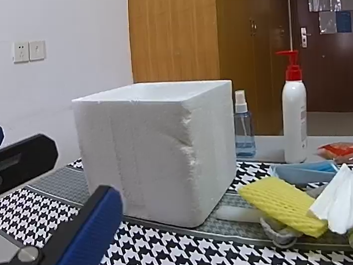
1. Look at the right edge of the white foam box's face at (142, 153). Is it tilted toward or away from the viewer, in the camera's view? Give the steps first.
Normal (right, down, forward): (-0.44, 0.28, -0.85)
Result: Toward.
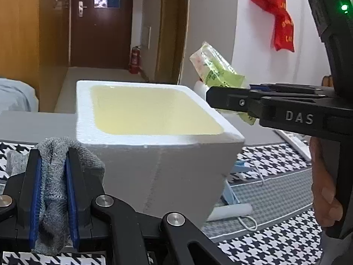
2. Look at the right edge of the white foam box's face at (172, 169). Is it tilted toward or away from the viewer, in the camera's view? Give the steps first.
Normal (right, down, forward): (0.38, 0.49, -0.78)
Result: Away.
